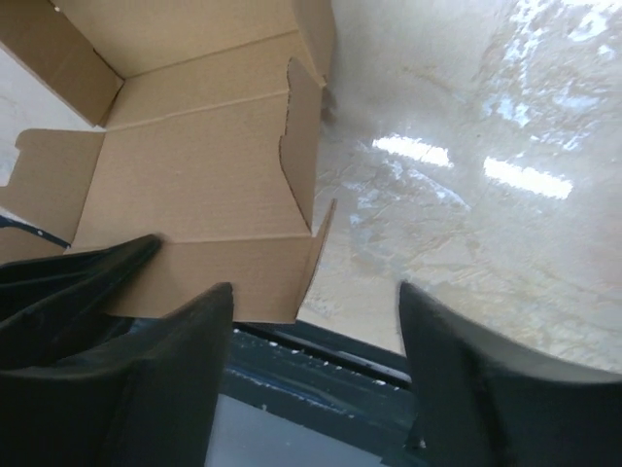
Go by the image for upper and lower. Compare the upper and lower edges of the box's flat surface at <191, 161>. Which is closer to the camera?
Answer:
lower
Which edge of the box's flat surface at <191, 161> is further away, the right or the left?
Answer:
left
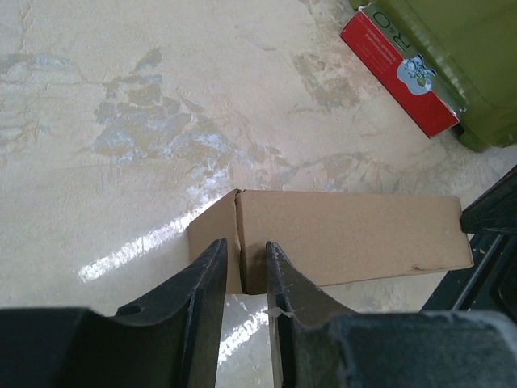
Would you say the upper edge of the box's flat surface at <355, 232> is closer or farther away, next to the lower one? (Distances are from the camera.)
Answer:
farther away
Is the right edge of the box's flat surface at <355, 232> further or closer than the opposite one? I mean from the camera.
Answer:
further
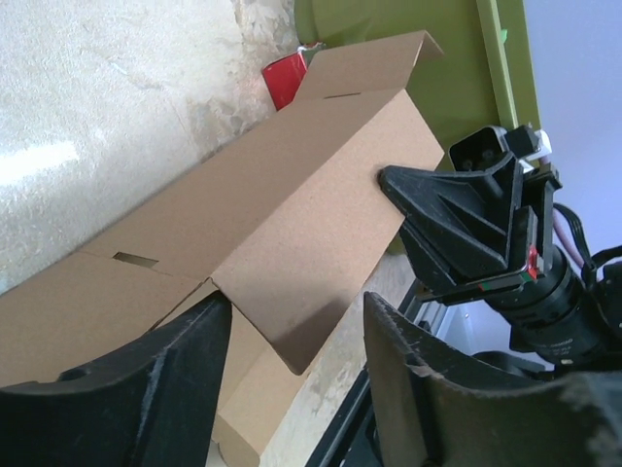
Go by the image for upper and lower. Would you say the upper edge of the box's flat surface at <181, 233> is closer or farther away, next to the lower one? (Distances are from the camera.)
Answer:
farther away
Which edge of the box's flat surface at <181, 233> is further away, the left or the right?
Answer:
left
